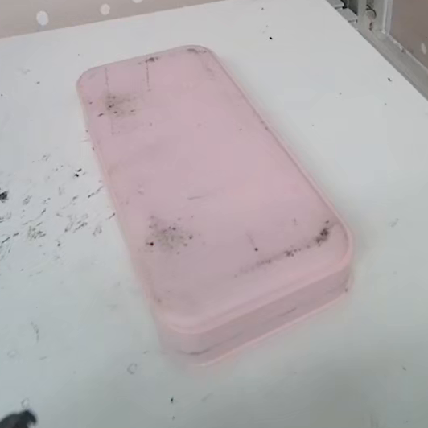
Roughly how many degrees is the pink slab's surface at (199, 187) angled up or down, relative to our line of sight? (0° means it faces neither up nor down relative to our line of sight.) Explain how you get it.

Normal (right, down, forward): x=-0.10, y=-0.71, z=-0.70
Result: 48 deg up

